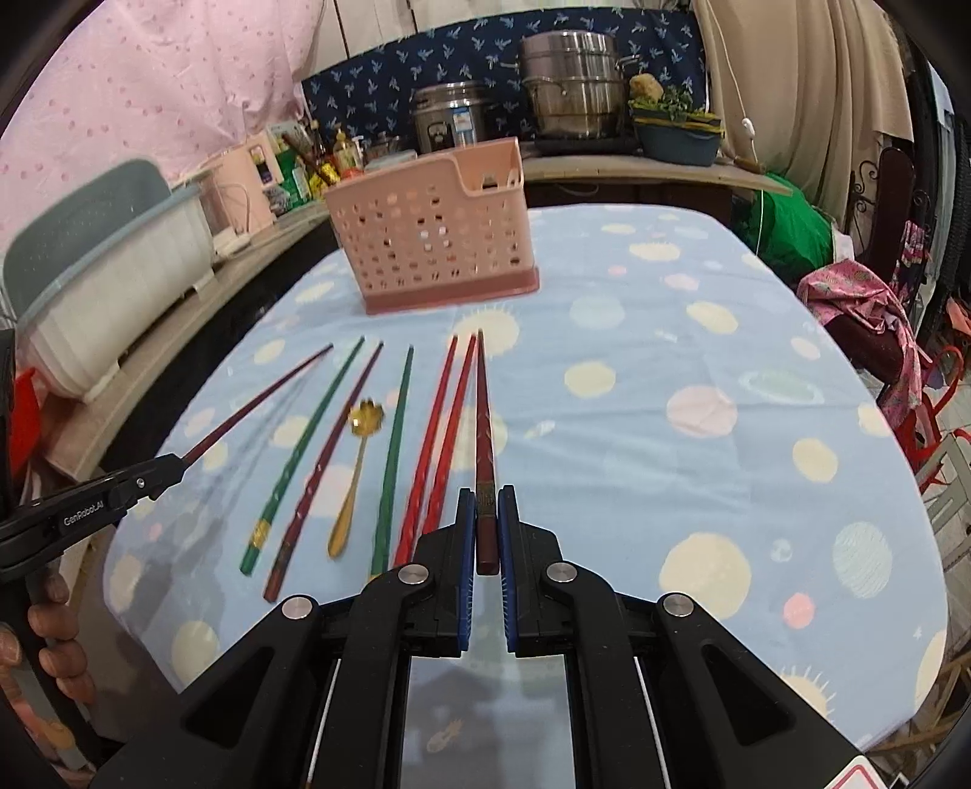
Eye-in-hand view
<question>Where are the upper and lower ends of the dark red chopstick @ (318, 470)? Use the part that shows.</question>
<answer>(382, 342) and (268, 601)</answer>
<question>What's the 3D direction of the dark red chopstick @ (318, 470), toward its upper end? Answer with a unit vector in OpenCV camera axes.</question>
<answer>[0.13, -0.69, 0.71]</answer>
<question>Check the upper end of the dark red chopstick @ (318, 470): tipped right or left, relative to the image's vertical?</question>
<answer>Right.</answer>
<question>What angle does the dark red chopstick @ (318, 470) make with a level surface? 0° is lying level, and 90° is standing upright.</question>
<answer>0 degrees.</answer>
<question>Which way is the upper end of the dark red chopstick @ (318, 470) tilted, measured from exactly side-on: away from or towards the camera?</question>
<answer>Away.</answer>
